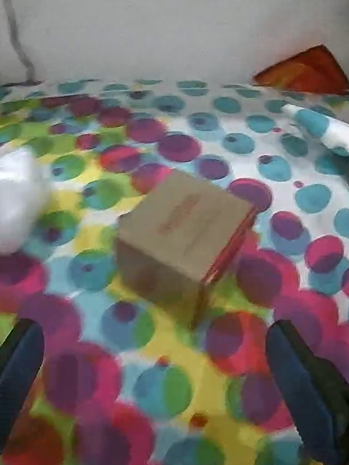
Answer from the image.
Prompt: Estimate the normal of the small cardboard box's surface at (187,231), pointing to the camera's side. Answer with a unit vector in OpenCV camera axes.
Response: [0.04, -0.62, -0.78]

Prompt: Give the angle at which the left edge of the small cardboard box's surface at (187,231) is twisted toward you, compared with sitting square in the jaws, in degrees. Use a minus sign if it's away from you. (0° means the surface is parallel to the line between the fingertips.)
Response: -1

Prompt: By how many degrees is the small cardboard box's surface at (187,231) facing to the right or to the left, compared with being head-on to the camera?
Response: 5 deg to the right

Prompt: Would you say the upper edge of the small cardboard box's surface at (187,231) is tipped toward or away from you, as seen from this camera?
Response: away from me

